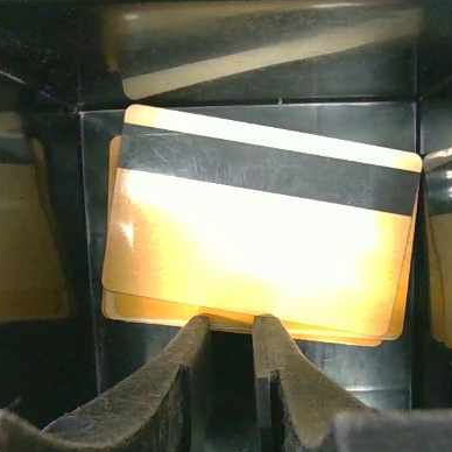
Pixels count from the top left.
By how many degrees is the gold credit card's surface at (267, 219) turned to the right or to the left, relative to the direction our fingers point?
3 degrees to the left.
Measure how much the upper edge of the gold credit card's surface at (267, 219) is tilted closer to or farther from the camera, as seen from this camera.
1 degree closer to the camera.
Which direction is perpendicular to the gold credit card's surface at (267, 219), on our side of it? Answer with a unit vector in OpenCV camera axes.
[-0.09, 0.03, -1.00]
